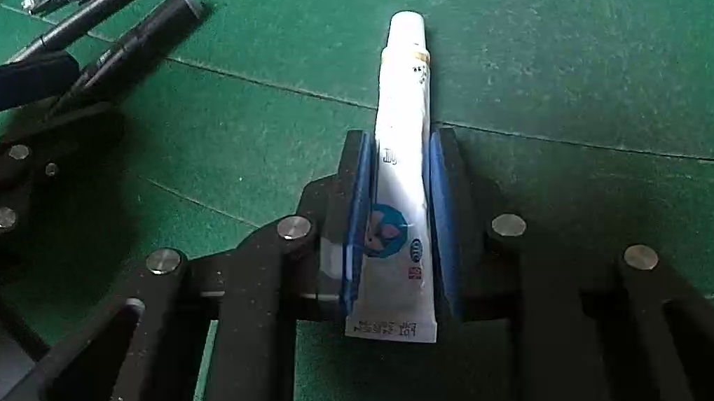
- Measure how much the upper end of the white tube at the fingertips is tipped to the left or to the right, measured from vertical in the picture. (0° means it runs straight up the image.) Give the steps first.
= Ends: upper (407, 12); lower (392, 341)
Result: right by 3°
